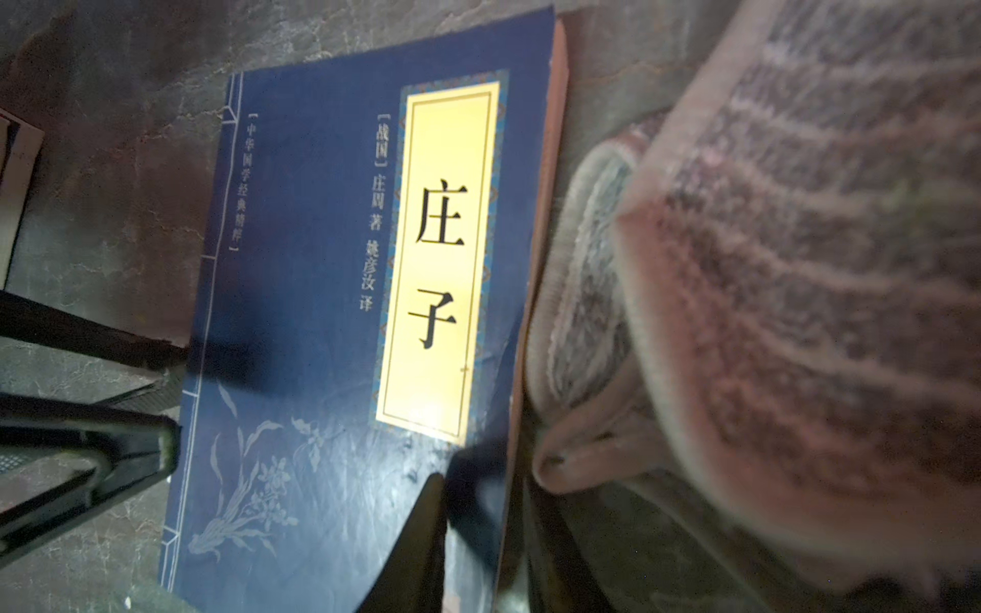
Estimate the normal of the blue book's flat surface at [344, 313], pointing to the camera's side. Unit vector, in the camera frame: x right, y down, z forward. (-0.33, -0.03, -0.94)
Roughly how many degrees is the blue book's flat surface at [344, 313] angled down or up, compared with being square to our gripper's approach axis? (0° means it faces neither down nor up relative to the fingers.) 29 deg up
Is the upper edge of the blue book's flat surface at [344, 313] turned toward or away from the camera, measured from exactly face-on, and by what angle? 1 deg away
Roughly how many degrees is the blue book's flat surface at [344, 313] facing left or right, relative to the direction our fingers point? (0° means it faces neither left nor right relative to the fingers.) 23 deg left
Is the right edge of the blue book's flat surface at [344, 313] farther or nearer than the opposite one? Nearer
